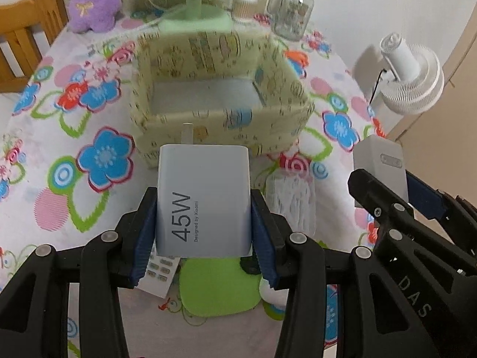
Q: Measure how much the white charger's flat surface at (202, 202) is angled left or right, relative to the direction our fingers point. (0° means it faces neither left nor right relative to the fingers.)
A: 0 deg
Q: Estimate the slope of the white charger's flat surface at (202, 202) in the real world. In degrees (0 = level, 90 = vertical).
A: 11 deg
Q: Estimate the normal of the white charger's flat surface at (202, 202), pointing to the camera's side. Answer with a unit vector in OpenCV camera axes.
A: x=0.17, y=-0.21, z=-0.96
